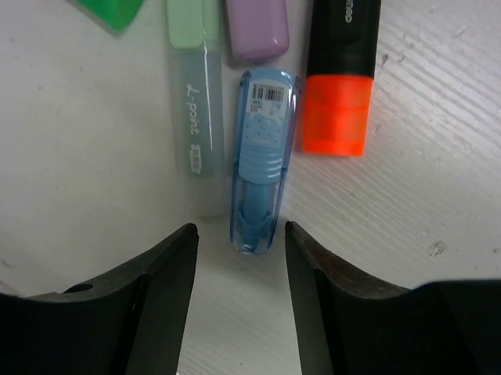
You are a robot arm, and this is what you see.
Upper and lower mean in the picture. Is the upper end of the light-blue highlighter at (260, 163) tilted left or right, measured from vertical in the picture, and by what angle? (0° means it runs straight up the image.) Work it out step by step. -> Ends: upper (271, 67); lower (250, 254)
Result: 6° right
